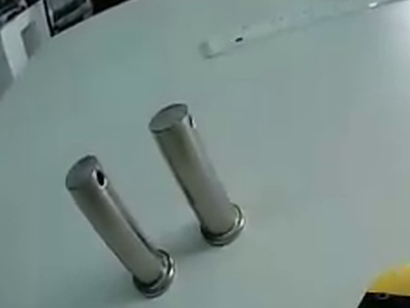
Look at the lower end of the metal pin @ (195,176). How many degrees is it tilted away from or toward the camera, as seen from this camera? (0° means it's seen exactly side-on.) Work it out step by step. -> Ends: lower (232,240); upper (164,108)
Axis, upper to lower (right, down, forward): [0.37, 0.76, 0.54]
Result: away from the camera by 36°
